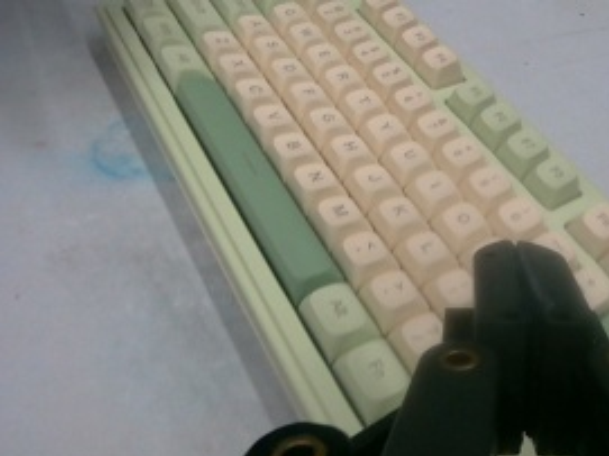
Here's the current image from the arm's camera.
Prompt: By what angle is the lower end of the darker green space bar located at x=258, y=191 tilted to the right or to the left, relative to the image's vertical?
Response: right by 32°

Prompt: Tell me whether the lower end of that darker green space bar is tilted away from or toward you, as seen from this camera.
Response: toward

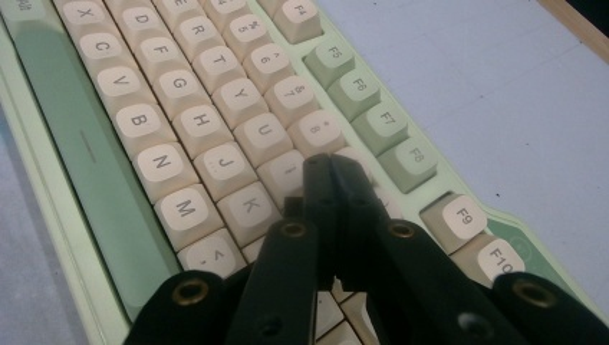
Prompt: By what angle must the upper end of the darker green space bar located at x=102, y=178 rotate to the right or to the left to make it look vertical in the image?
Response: turn it right by 24°

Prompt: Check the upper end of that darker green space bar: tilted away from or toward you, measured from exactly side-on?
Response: away

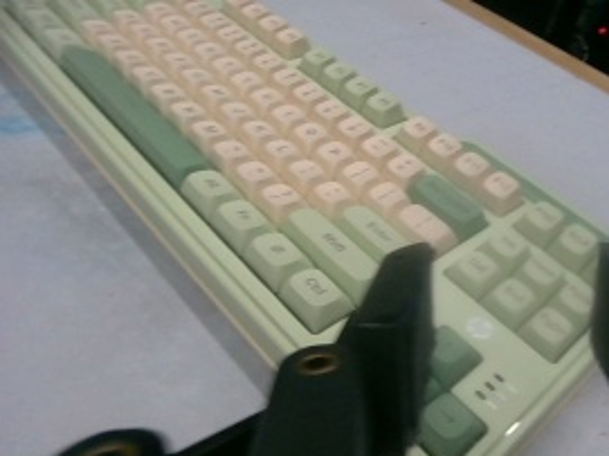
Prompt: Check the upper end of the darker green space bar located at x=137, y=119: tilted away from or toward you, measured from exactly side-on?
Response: away

